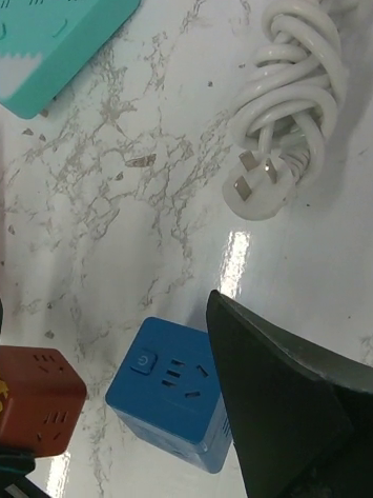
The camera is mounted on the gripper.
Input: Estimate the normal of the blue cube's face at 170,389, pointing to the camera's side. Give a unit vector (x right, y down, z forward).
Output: x=-0.24, y=-0.62, z=-0.75
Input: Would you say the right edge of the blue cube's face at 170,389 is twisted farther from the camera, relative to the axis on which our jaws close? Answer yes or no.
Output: no
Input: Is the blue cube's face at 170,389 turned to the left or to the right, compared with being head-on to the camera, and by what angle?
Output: left by 16 degrees
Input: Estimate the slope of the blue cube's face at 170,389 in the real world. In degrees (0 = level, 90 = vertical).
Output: 39 degrees
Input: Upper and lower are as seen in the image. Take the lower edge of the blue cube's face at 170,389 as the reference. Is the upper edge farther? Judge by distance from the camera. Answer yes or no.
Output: yes
